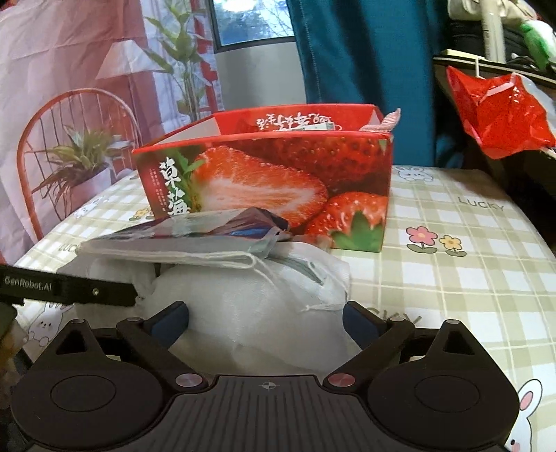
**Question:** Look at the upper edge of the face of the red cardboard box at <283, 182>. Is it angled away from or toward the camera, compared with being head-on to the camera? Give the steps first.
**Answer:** Normal (right, down, forward): x=-0.30, y=0.54, z=-0.79
Result: Toward the camera

